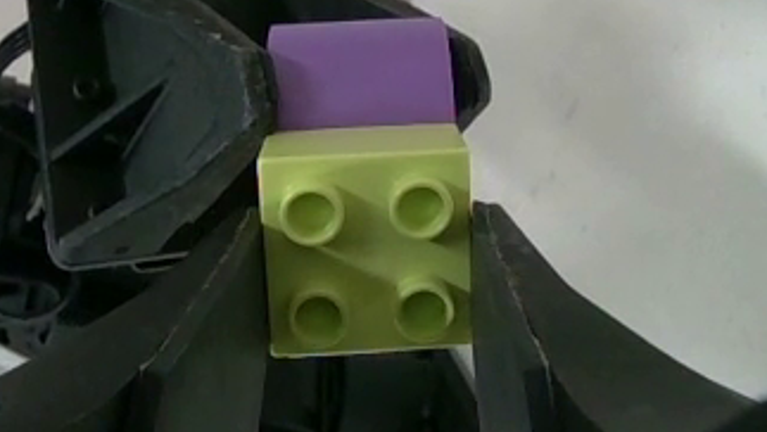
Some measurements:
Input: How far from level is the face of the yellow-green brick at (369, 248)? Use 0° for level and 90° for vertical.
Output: 77 degrees
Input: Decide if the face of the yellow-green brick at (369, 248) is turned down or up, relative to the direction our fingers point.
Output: Up
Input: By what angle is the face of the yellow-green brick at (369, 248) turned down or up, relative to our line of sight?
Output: Down by 19 degrees
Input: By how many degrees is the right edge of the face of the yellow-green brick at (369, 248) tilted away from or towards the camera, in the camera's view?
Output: Away by 3 degrees
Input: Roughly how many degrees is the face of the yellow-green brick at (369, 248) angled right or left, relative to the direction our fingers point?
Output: Right by 7 degrees
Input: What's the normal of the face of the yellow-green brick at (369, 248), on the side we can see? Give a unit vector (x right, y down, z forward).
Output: (0.06, 0.29, -0.96)
